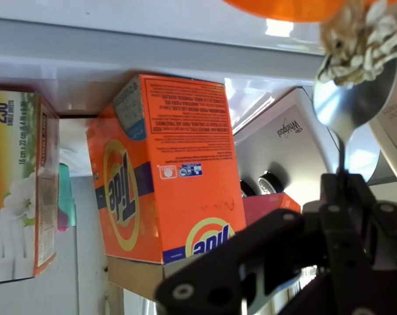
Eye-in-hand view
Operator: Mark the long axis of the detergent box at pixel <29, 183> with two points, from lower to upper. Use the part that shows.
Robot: <29, 277> and <29, 92>
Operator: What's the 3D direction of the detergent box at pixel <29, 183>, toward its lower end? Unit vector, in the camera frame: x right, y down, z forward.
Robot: x=0.05, y=0.99, z=-0.13
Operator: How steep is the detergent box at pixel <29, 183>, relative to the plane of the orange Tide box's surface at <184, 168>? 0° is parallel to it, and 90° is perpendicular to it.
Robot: 2 degrees
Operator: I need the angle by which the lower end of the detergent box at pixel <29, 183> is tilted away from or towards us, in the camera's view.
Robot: 5 degrees towards
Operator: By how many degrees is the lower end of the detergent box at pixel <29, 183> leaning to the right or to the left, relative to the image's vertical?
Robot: 0 degrees
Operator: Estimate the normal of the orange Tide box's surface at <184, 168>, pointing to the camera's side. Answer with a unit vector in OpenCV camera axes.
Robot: x=0.47, y=-0.17, z=-0.87
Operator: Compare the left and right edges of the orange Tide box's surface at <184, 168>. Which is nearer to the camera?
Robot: Left
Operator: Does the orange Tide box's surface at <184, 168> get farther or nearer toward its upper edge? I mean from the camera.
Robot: Farther
